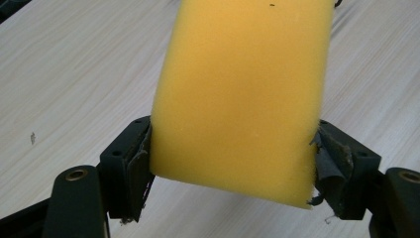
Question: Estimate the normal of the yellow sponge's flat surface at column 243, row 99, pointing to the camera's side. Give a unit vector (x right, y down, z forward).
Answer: (-0.08, -0.08, -0.99)

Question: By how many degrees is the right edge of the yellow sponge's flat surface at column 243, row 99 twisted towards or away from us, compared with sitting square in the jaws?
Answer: towards by 5 degrees

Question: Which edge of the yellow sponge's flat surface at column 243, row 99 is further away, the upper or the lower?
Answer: upper

